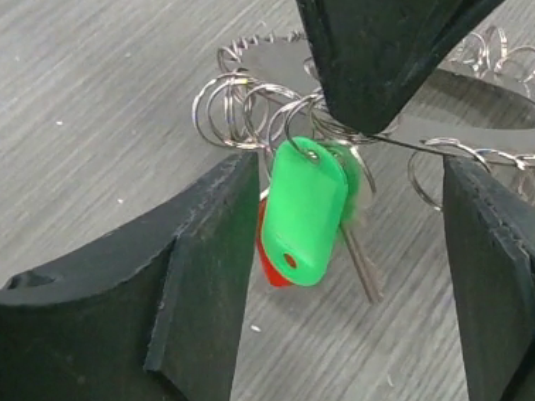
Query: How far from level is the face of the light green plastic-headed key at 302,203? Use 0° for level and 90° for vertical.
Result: 53 deg
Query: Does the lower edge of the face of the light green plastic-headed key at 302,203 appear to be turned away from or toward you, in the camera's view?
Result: away
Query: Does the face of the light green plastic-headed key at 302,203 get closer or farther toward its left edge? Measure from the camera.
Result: farther
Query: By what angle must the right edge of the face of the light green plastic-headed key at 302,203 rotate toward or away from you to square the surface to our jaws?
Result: turn it away from me by 32 deg
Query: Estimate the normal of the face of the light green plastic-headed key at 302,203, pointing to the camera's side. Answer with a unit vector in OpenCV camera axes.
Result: (-0.64, 0.28, -0.71)
